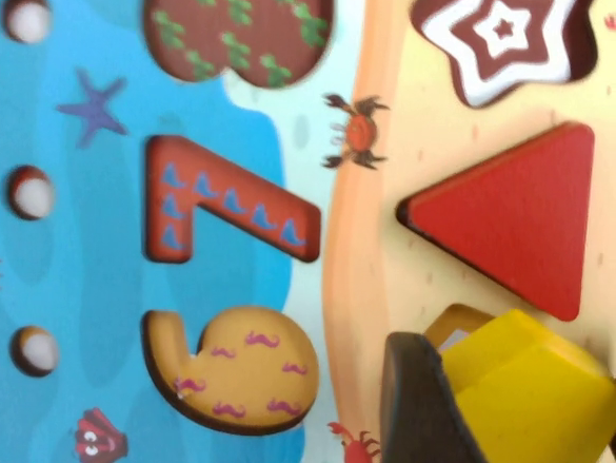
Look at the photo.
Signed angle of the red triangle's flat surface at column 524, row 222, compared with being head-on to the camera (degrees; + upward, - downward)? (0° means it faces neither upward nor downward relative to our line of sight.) -8
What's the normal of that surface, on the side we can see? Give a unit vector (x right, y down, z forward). x=-0.08, y=0.16, z=-0.98
